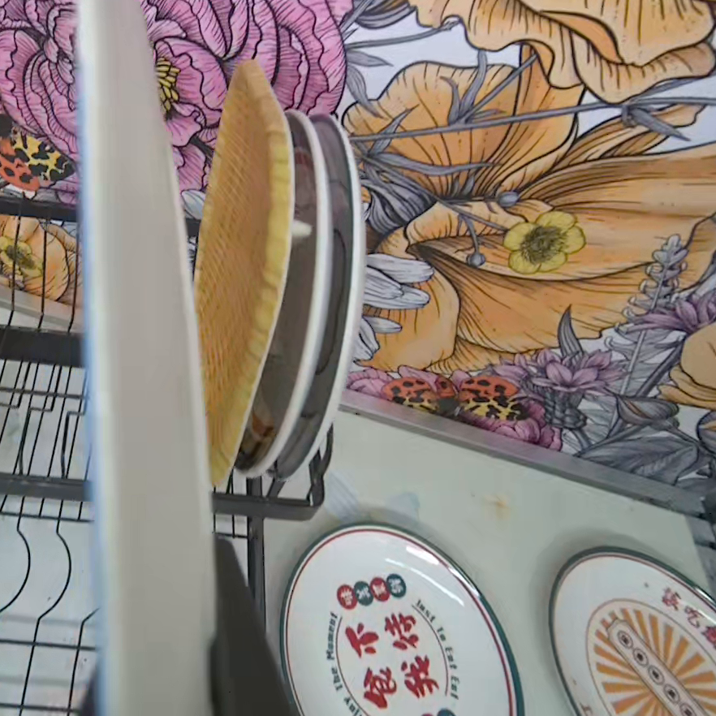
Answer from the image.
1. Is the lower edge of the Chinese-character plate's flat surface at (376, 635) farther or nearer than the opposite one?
nearer
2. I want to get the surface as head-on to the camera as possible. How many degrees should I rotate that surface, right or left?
turn it left by 22°
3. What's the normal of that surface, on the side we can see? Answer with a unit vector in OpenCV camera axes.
[0.34, -0.53, -0.78]
